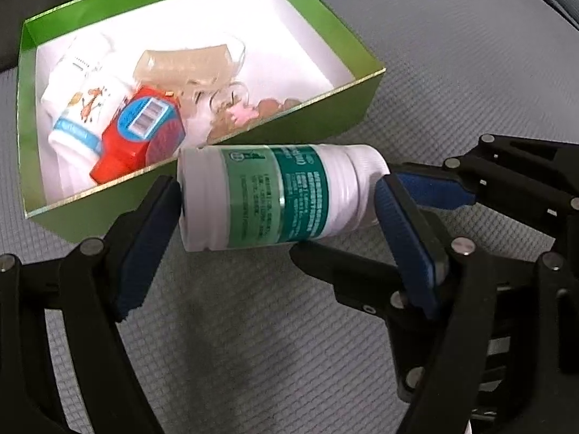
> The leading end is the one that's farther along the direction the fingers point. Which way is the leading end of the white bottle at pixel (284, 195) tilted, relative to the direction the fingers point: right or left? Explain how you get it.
Ends: right (391, 180); left (176, 203)
Axis, left to right (right, down, forward): x=0.92, y=-0.13, z=0.37
Fingers: x=-0.03, y=-0.59, z=0.80
Result: Right
